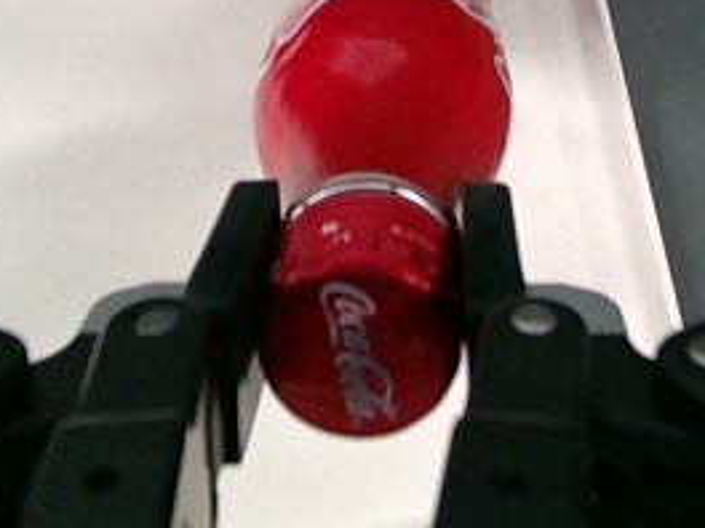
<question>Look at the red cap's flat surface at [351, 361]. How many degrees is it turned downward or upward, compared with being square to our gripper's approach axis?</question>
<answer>Downward by 5 degrees</answer>
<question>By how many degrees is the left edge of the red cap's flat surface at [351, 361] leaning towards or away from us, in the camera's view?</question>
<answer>Away from us by 4 degrees</answer>
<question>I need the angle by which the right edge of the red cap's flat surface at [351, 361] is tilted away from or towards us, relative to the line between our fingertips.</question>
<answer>Away from us by 1 degree</answer>
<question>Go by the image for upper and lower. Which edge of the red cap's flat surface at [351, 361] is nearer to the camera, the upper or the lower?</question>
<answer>The upper edge</answer>
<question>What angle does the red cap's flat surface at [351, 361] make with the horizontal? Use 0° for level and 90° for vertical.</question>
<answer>6 degrees</answer>
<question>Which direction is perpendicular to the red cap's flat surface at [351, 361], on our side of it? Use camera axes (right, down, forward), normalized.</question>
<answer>(-0.05, 0.53, -0.84)</answer>
